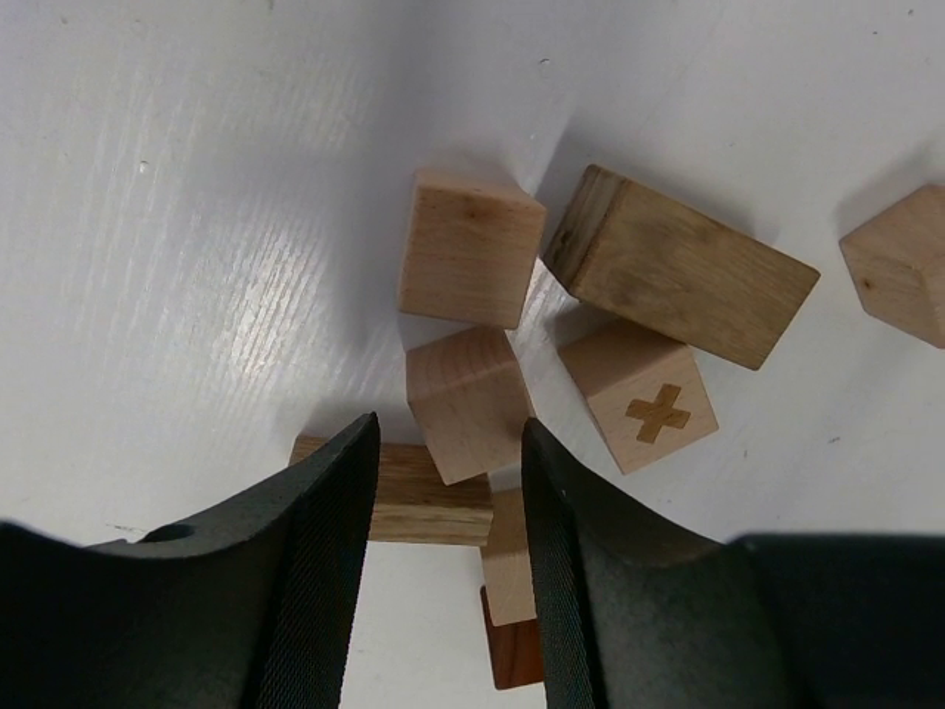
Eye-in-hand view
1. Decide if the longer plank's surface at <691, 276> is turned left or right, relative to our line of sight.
right
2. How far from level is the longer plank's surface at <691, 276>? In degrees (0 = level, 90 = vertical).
2°
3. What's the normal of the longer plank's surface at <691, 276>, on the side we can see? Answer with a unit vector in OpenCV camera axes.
x=0.10, y=0.40, z=-0.91
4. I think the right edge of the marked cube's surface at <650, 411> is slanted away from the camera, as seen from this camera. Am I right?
yes
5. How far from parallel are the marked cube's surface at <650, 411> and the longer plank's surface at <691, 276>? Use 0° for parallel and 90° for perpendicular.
1°
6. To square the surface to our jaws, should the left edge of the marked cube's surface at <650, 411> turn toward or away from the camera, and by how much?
turn it away from the camera by 7°
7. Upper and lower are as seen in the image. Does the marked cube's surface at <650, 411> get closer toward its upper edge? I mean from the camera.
yes
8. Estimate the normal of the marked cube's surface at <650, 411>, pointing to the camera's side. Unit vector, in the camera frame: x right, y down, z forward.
x=0.11, y=0.42, z=-0.90
